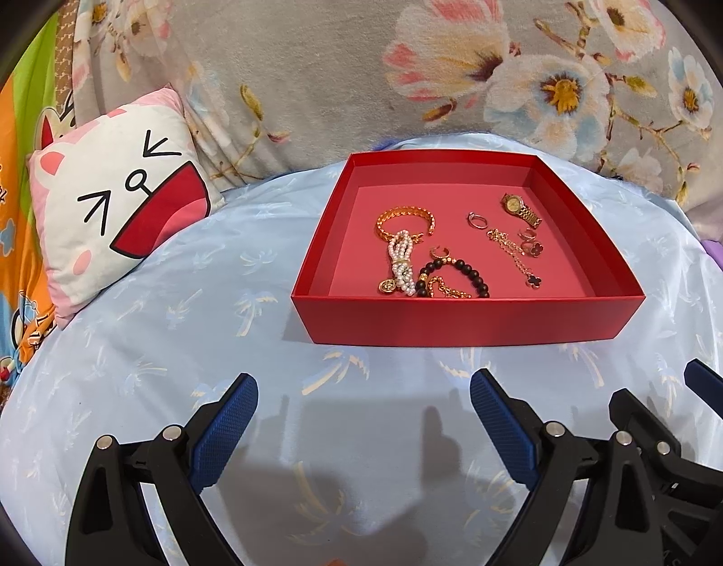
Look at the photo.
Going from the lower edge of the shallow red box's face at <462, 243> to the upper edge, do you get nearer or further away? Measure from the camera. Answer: Further away.
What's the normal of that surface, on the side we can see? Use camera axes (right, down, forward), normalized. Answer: (-0.14, -0.69, -0.71)
